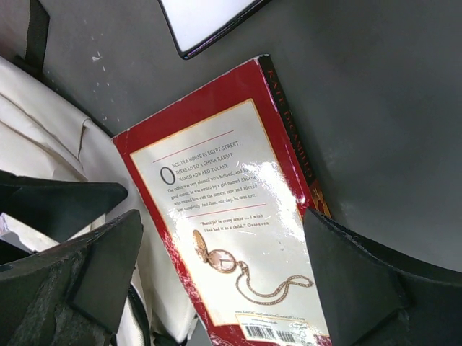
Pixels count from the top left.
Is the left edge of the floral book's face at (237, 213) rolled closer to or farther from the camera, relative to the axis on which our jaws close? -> farther
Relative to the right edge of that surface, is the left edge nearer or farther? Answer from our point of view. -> farther
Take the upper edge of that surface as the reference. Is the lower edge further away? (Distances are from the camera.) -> yes
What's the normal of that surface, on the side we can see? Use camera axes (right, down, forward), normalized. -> [-0.51, 0.36, -0.78]
